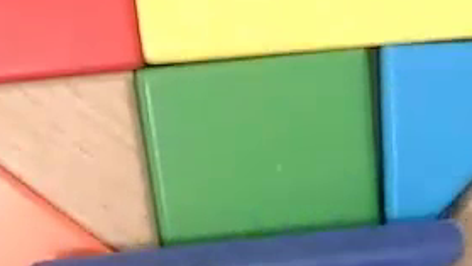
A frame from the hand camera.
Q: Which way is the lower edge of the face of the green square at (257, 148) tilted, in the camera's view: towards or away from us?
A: Away
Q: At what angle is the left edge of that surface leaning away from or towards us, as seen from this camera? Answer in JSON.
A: {"direction": "away", "degrees": 3}
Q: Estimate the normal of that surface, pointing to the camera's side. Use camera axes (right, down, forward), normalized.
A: [-0.08, 0.12, -0.99]
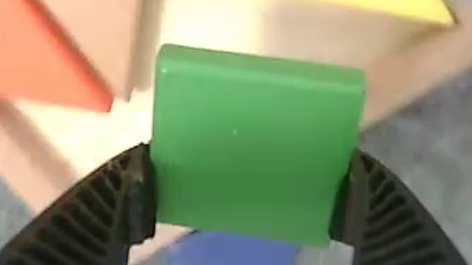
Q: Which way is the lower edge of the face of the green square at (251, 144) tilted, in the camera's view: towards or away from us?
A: Away
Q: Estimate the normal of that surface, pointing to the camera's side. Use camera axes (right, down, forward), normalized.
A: [-0.04, 0.49, -0.87]
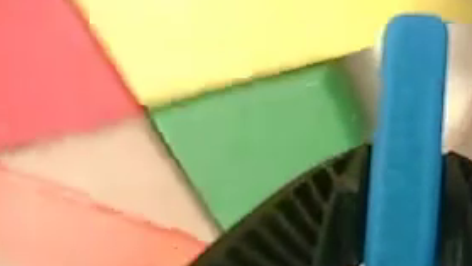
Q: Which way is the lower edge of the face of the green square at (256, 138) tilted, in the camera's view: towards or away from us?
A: Away
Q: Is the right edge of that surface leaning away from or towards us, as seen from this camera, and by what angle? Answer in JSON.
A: {"direction": "towards", "degrees": 15}
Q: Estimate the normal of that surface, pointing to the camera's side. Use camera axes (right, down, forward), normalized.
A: [-0.23, 0.60, -0.76]
